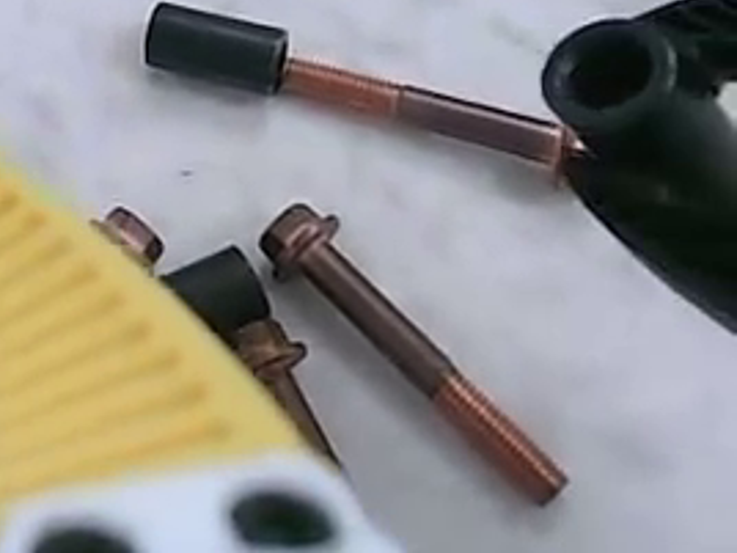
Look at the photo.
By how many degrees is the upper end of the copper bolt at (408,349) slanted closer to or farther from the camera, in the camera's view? farther by 7°
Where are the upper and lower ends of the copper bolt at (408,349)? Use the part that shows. (277,217) and (553,497)
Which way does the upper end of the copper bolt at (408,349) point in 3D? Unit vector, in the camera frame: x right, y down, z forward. (-0.69, -0.71, 0.17)
